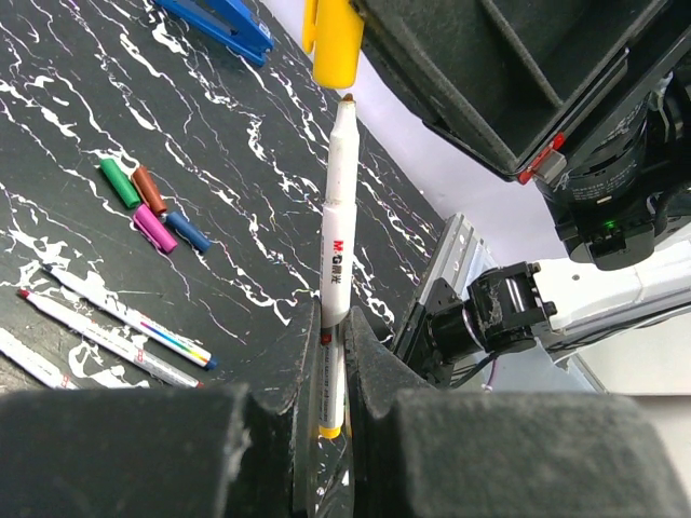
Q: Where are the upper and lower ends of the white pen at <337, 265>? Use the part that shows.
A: <347, 94> and <327, 438>
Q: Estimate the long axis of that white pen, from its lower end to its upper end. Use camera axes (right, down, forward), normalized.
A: x=0.06, y=-0.92, z=-0.39
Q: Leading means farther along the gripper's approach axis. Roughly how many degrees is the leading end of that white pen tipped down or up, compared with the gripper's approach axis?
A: 64 degrees up
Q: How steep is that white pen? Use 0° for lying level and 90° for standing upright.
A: 43 degrees
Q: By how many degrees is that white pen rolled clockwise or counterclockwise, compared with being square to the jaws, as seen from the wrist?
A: 4 degrees clockwise
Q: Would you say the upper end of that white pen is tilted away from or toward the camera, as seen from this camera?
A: toward
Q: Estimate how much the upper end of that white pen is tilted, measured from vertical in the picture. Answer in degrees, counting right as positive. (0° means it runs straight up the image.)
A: 3
